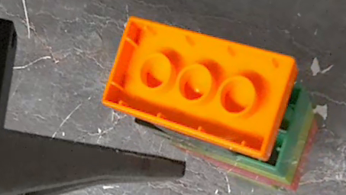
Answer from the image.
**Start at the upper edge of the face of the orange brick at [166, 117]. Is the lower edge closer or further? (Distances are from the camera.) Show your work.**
Normal (right, down, forward): [-0.32, -0.22, -0.92]
Result: Closer.

